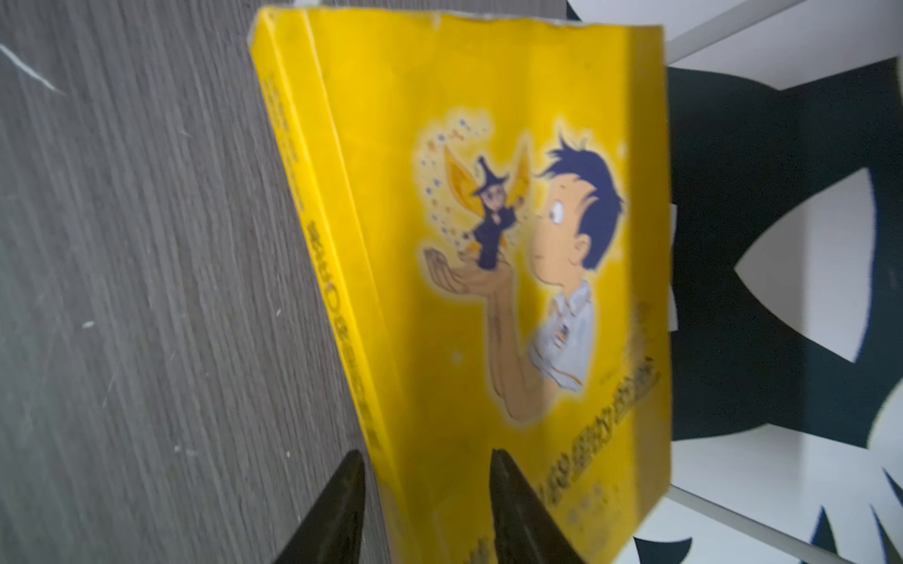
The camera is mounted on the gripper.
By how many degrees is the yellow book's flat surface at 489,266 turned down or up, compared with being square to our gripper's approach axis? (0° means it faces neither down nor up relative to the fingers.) 21° up
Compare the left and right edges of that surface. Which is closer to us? the left edge
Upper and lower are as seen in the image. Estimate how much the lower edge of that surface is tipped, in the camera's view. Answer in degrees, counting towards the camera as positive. -3
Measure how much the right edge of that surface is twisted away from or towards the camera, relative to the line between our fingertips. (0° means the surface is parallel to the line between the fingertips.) 30° away from the camera
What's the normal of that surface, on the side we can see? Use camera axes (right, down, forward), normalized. x=0.56, y=0.08, z=-0.83
